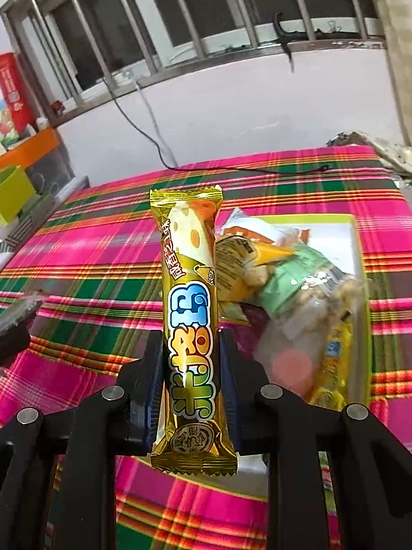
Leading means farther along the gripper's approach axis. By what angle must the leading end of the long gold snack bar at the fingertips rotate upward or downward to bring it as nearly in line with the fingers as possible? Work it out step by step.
Ends: upper (186, 188); lower (197, 476)
Axis, lower to upper (right, down, forward): [-0.05, -0.96, 0.28]
Fingers: [-0.06, -0.29, 0.96]
Result: turn it downward by 57°
